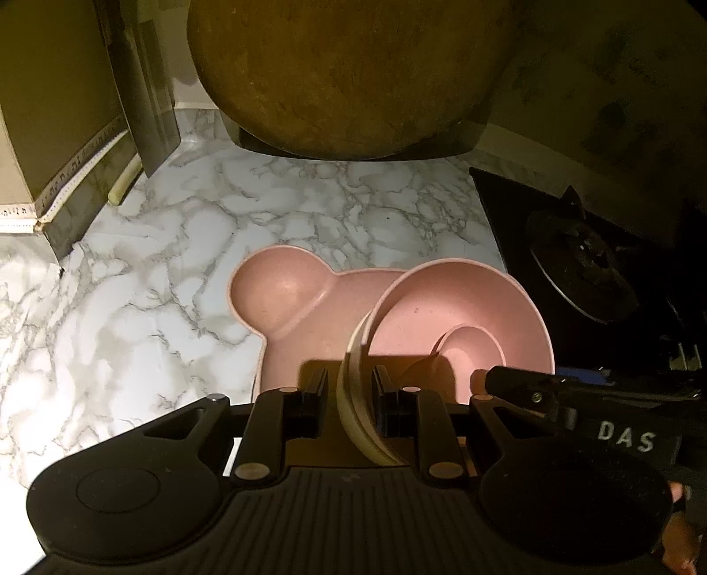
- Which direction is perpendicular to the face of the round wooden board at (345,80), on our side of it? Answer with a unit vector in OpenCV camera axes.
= (0.22, 0.83, -0.51)
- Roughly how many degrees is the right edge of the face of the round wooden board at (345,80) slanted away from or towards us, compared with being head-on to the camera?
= 13 degrees away
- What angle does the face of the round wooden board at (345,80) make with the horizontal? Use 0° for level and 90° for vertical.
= 87 degrees
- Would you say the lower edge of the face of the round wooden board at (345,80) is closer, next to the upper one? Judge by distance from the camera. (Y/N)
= N
